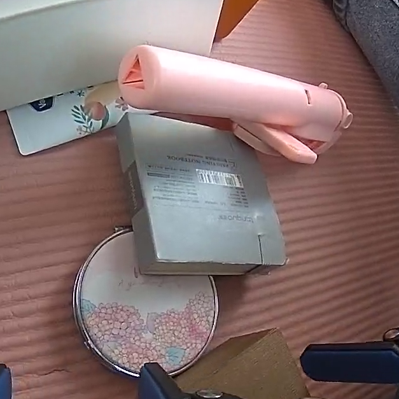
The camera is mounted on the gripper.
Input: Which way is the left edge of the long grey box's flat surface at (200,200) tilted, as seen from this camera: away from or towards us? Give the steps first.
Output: Normal (right, down, forward): [0.50, -0.48, -0.72]
Result: Towards us
